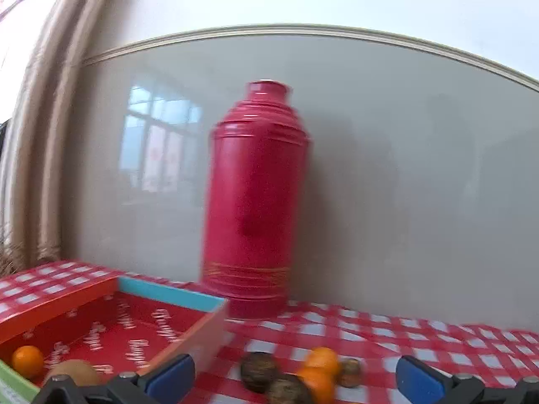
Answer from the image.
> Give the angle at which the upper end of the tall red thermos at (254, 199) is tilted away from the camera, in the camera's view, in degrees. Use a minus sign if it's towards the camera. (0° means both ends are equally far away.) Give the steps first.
Ends: upper (271, 80); lower (243, 319)
Axis, lower to upper (right, down, forward): (0.12, -0.99, -0.05)
Result: -3
